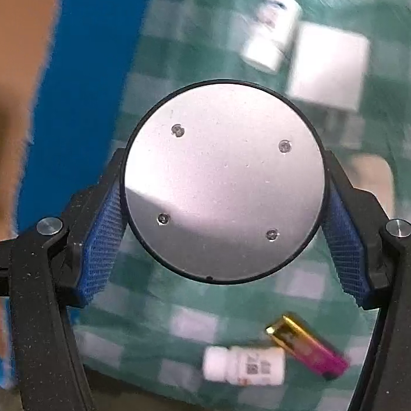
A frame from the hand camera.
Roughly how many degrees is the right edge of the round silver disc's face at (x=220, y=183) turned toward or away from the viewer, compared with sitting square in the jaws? 2° toward
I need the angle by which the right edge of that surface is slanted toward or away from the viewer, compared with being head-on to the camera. 2° toward
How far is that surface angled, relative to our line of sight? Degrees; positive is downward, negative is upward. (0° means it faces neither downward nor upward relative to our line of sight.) 5
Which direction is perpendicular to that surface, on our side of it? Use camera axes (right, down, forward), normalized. x=-0.08, y=0.15, z=-0.99
